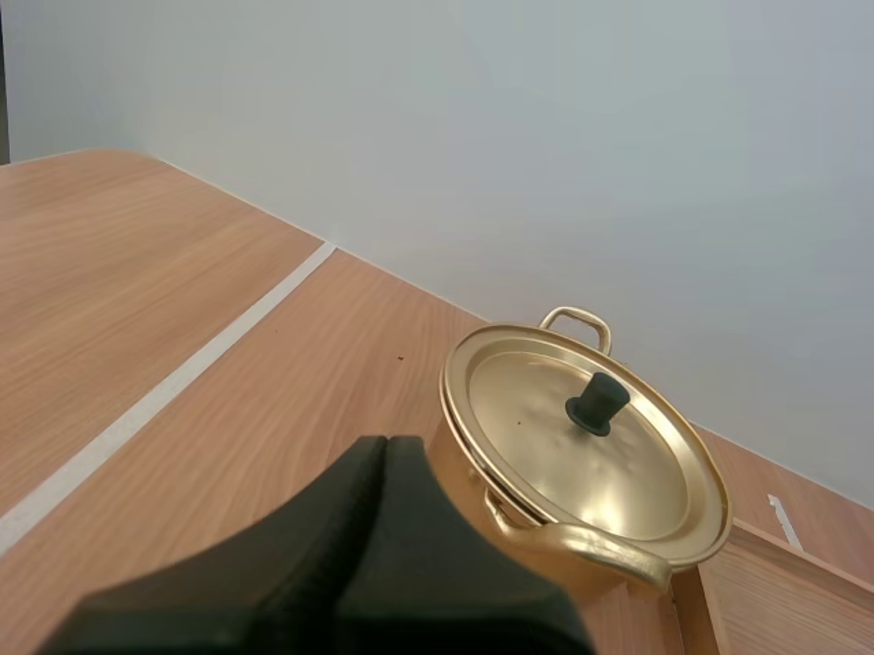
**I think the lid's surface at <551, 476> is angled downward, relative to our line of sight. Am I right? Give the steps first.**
Normal (right, down, forward): x=0.36, y=-0.78, z=-0.51
Result: no

